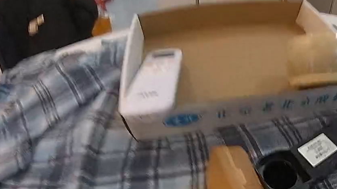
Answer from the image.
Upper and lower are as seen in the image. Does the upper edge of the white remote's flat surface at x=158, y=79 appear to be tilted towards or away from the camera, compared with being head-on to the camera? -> Away from the camera.
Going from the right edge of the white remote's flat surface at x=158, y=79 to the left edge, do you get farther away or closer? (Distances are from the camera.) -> Farther away.
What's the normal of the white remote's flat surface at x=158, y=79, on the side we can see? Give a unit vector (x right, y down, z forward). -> (-0.12, -0.90, -0.43)
